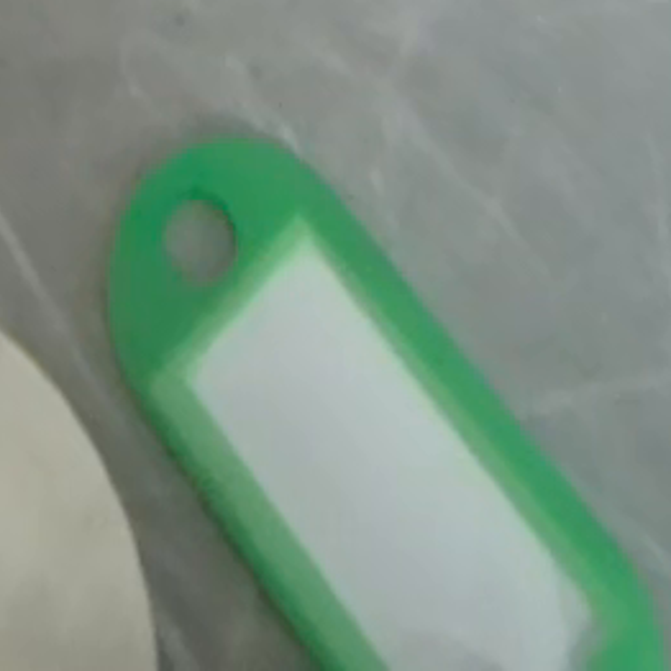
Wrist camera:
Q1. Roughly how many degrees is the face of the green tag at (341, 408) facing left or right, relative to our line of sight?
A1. 6° right

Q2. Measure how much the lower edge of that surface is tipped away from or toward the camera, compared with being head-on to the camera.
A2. 4° toward the camera

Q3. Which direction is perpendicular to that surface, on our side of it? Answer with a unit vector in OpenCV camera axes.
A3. x=0.11, y=-0.10, z=-0.99

